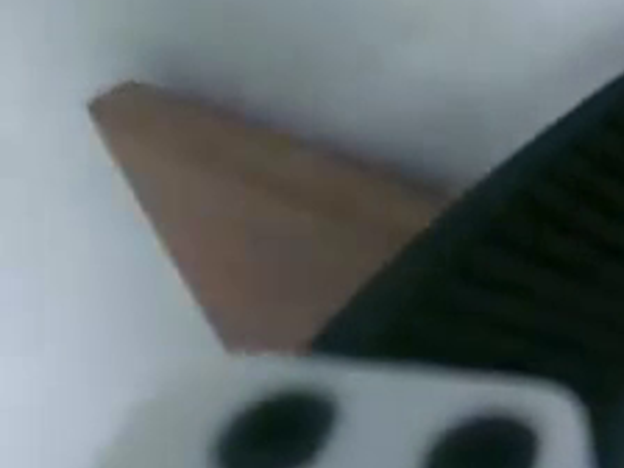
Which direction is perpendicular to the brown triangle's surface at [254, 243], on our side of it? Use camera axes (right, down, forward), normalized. x=-0.50, y=0.45, z=-0.74
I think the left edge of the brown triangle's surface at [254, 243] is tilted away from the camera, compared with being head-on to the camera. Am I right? Yes.
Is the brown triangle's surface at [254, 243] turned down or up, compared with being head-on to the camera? Down.
